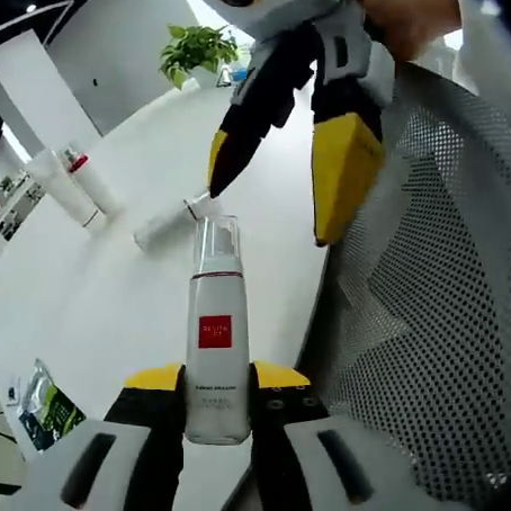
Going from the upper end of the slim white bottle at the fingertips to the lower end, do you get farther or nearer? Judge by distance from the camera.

Nearer.

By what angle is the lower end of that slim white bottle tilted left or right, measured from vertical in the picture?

2° right.

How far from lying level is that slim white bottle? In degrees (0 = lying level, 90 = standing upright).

5°.

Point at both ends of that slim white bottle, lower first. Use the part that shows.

(220, 444) and (214, 216)

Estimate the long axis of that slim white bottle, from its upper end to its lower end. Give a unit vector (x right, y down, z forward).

(0.12, 0.83, -0.55)

